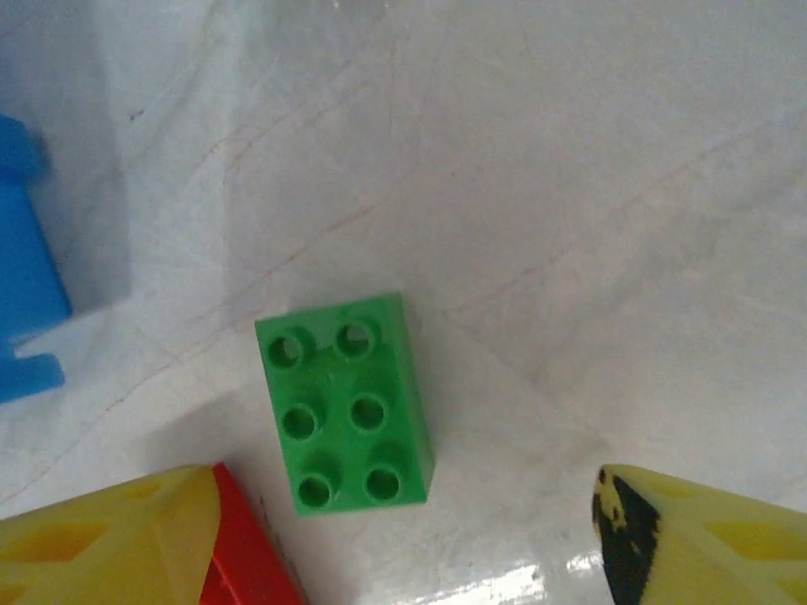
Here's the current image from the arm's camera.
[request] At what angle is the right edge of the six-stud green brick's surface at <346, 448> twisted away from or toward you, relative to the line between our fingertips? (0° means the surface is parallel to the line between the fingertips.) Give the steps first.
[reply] Normal (right, down, forward): x=-0.16, y=0.08, z=-0.98
Line between the fingertips: x=1.00, y=-0.01, z=0.00
Result: toward by 9 degrees
